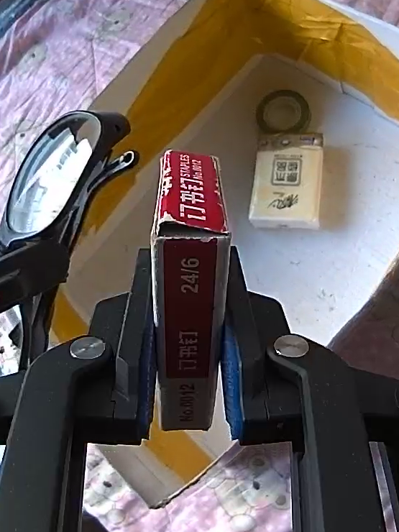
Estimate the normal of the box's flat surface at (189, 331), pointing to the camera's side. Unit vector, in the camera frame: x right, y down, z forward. [0.08, 0.61, -0.79]
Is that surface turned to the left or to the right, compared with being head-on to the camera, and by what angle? 5° right
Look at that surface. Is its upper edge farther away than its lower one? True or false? False
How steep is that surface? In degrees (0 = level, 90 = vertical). 55°
